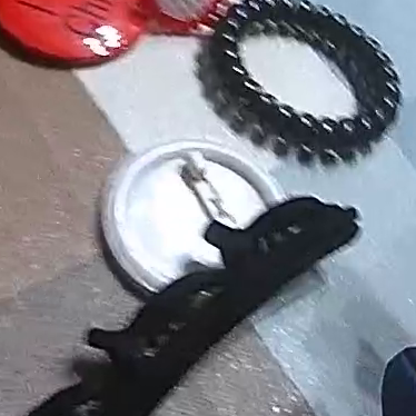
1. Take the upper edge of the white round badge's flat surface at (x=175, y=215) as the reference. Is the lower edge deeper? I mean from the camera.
no
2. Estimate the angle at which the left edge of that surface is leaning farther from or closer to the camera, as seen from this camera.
16 degrees closer
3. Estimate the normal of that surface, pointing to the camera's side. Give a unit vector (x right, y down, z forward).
[0.28, -0.53, -0.80]
